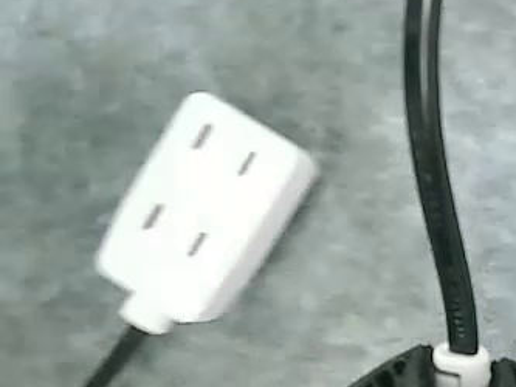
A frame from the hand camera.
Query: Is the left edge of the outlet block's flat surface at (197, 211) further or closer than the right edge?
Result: further
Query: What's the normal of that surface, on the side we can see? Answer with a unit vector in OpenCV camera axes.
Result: [-0.34, -0.10, -0.93]
